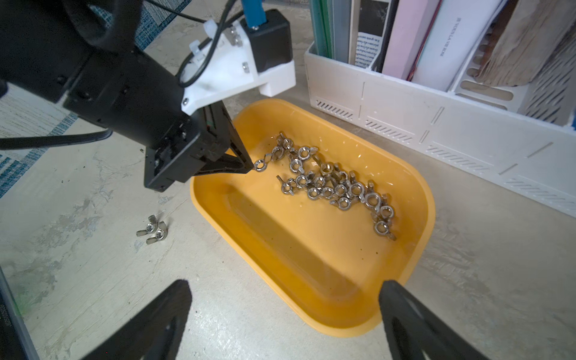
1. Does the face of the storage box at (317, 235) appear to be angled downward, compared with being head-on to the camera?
no
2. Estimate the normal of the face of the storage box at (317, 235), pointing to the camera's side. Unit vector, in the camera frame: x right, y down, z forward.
[-0.18, -0.41, -0.89]
